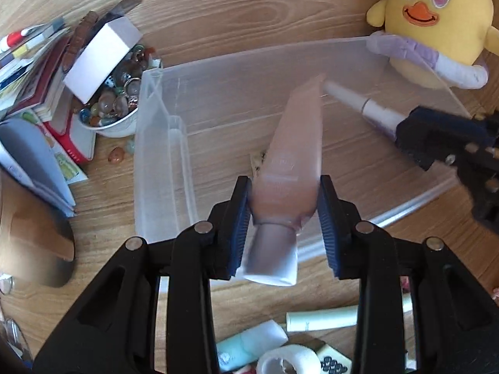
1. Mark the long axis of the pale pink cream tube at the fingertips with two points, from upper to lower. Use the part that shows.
(x=313, y=74) and (x=262, y=283)
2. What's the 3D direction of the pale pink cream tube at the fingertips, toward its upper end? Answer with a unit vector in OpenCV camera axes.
x=0.30, y=-0.82, z=0.49
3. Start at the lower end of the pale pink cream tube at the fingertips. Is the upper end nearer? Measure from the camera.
No
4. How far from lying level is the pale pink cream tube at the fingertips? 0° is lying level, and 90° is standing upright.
11°
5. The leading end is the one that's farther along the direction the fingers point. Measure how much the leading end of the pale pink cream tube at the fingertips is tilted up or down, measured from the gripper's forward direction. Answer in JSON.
{"direction": "up", "degrees": 27}
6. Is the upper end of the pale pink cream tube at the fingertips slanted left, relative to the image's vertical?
No
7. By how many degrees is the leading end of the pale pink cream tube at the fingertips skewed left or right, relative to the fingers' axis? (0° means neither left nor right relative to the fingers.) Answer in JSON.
{"direction": "right", "degrees": 14}
